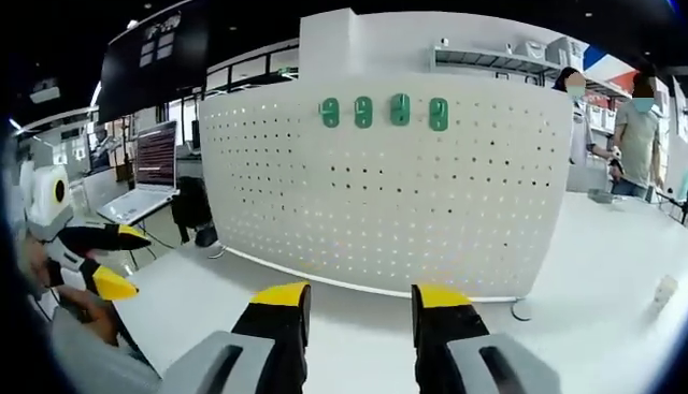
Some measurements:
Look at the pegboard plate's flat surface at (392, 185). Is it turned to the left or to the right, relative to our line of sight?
To the left
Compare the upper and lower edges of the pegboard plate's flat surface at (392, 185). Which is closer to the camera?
The upper edge
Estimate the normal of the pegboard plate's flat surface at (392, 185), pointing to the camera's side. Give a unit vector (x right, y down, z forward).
x=-0.35, y=0.32, z=-0.88
